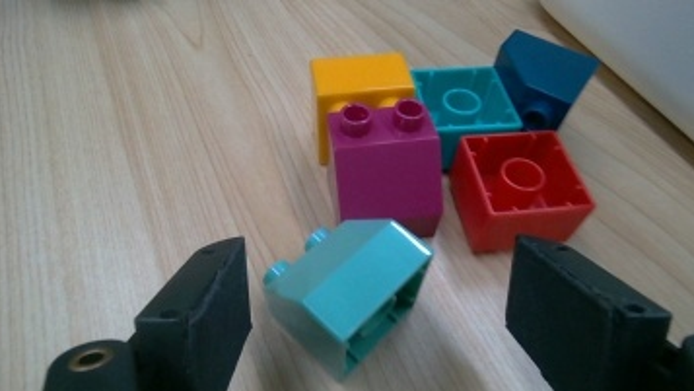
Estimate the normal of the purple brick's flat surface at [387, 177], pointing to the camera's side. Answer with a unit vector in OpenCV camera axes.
x=0.13, y=0.12, z=-0.98
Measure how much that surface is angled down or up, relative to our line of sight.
5° down
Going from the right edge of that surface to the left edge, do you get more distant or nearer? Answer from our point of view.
nearer
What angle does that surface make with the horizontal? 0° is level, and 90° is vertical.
46°
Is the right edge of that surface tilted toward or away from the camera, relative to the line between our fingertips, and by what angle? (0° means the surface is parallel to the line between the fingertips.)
7° away
